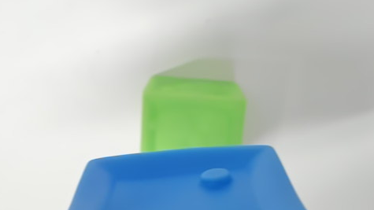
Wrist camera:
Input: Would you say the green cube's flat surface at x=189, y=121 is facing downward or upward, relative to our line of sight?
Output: down
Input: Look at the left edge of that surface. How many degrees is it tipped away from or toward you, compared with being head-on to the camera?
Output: 2 degrees away
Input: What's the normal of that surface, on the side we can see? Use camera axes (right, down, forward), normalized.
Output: [-0.04, 0.12, -0.99]
